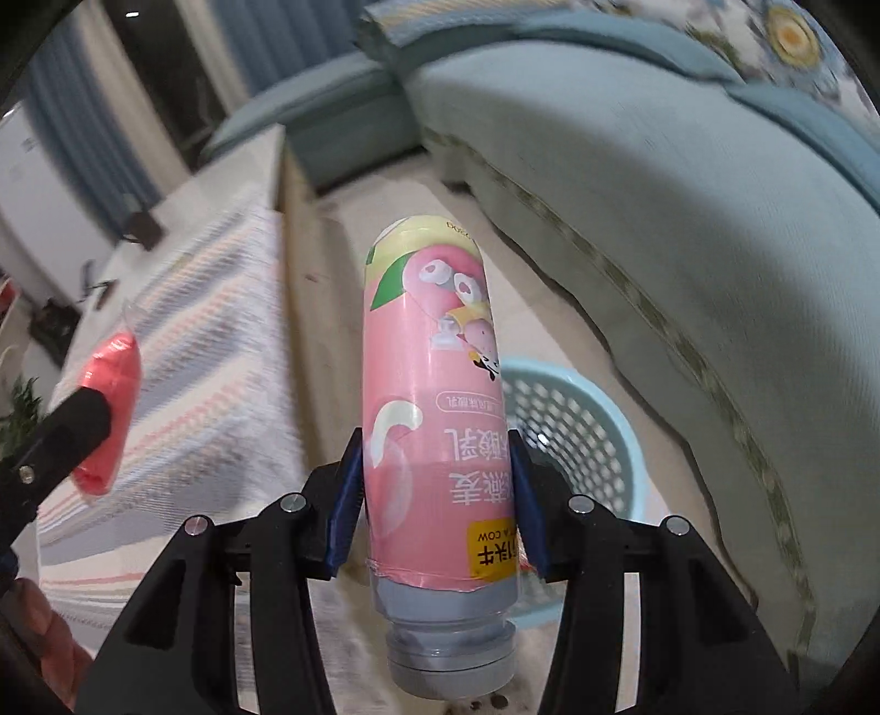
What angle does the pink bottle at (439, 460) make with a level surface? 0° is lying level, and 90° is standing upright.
9°

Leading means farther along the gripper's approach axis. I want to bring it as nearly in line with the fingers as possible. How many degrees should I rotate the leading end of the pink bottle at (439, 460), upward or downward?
turn it 51° down

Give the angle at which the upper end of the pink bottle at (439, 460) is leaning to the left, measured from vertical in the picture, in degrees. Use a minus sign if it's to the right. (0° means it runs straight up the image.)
5

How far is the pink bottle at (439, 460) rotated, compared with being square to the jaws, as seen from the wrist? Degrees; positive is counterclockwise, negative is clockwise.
6

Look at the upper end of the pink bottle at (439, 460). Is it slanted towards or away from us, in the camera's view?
away

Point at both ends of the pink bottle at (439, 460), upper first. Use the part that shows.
(421, 216) and (460, 698)

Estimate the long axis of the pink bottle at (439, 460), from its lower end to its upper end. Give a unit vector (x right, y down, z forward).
x=-0.08, y=-0.91, z=0.40

